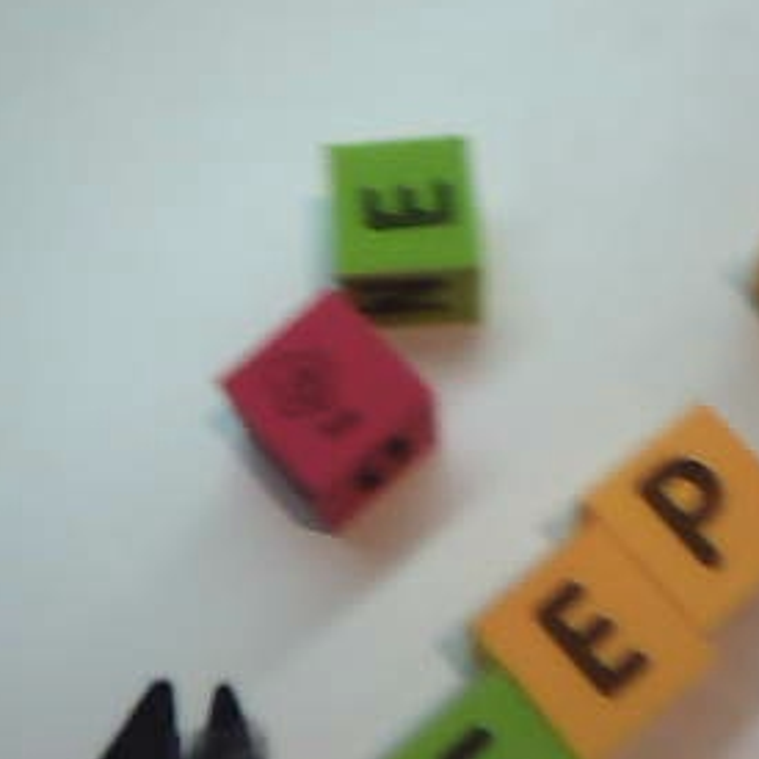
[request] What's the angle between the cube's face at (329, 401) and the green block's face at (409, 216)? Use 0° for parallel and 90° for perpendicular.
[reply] 0 degrees.
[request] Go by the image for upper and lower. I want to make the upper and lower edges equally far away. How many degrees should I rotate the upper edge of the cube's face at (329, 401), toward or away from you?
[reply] Turn it toward me by 18 degrees.
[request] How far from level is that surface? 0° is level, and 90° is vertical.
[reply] 0 degrees.
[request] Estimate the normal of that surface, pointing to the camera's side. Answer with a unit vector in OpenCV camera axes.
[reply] x=-0.05, y=-0.33, z=-0.94
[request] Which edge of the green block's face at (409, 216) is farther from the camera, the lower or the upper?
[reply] Upper.
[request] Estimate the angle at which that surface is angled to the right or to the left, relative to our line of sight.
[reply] Left by 2 degrees.
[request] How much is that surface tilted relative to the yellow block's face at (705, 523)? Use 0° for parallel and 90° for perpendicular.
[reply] 1 degree.
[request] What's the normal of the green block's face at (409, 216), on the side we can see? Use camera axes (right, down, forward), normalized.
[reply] x=-0.06, y=-0.33, z=-0.94
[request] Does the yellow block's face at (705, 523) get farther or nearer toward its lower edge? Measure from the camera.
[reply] Nearer.
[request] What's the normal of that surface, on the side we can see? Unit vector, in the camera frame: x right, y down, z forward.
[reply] x=-0.07, y=-0.35, z=-0.94
